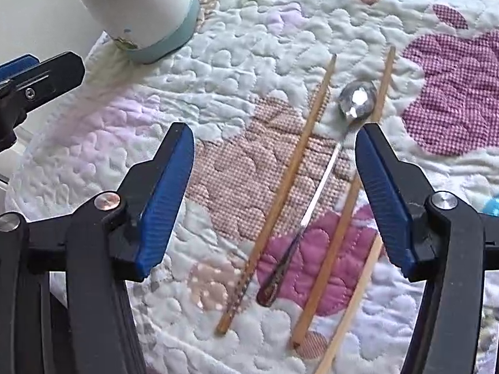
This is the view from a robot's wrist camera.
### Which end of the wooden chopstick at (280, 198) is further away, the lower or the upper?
the upper end

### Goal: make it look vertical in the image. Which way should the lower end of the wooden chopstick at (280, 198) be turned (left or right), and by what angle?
turn it right by 23°

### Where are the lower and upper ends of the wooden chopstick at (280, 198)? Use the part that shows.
(218, 335) and (335, 54)

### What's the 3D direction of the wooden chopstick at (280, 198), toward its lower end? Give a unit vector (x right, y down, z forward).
(-0.39, 0.91, -0.12)

